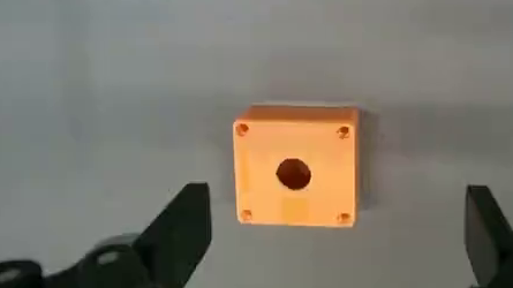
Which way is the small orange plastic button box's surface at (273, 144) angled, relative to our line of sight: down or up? down
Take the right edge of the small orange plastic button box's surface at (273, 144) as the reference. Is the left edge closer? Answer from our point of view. no
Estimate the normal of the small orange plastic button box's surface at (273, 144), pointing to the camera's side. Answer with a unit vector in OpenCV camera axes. (-0.29, 0.35, -0.89)
